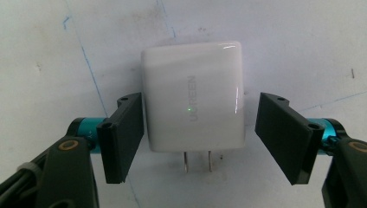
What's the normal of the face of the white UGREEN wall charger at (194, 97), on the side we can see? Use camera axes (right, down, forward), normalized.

x=-0.07, y=0.10, z=-0.99

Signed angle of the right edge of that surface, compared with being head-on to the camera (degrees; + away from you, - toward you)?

-1

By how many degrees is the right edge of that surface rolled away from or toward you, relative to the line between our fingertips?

toward me by 4°

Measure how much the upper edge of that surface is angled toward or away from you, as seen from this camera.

toward me by 4°

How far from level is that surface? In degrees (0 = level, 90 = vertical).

1°

